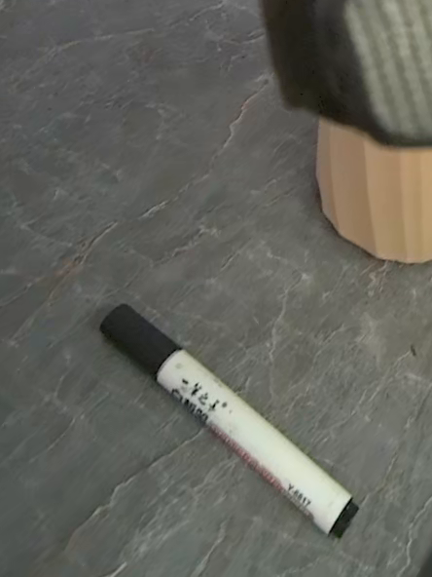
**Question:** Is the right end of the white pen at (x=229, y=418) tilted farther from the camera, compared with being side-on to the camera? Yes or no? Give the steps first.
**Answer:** Ends: right (x=349, y=523); left (x=109, y=312)
Axis, left to right (right, down, forward): x=0.72, y=0.61, z=-0.34
Result: no

